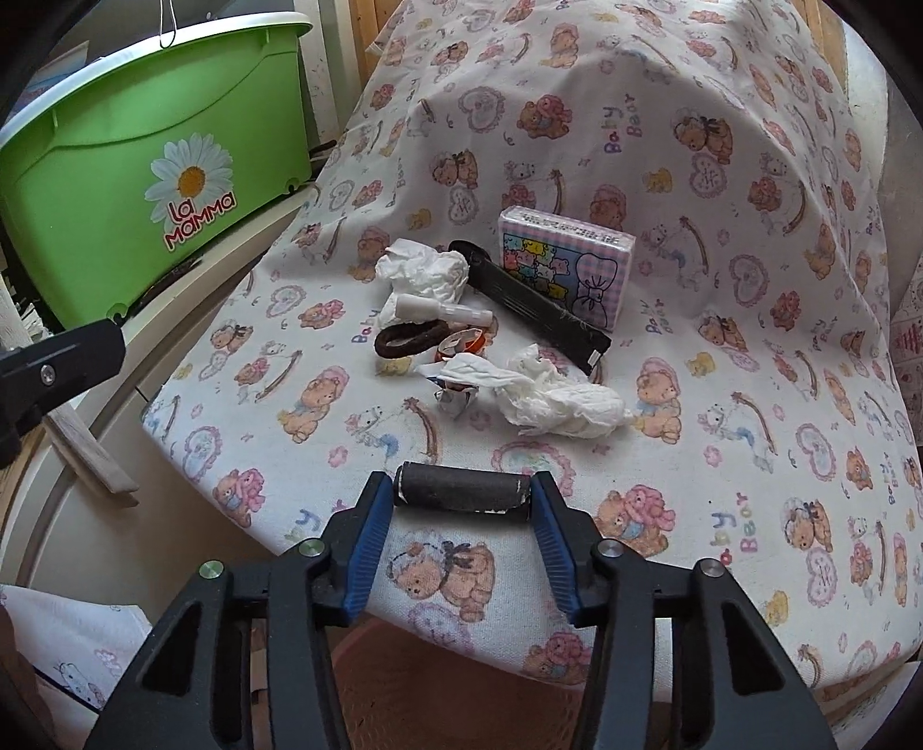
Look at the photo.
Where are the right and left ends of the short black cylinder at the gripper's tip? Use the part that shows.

(529, 496) and (393, 482)

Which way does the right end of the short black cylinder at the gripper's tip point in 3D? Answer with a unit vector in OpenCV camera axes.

[0.99, 0.06, -0.16]

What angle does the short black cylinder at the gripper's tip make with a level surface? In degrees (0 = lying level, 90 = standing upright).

0 degrees

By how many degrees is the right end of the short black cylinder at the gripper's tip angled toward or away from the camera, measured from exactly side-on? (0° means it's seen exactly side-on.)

8 degrees toward

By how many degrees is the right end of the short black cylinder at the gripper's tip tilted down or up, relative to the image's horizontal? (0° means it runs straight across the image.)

6 degrees down

